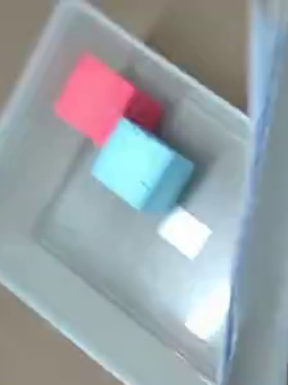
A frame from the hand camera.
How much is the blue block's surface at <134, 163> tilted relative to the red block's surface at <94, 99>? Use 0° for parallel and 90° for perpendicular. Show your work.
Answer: Normal (right, down, forward): [-0.43, -0.12, -0.90]
Other normal: [-0.46, -0.10, -0.88]
Result: 2°.
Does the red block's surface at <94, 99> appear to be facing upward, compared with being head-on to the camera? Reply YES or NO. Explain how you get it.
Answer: Normal (right, down, forward): [-0.46, -0.10, -0.88]
Result: YES
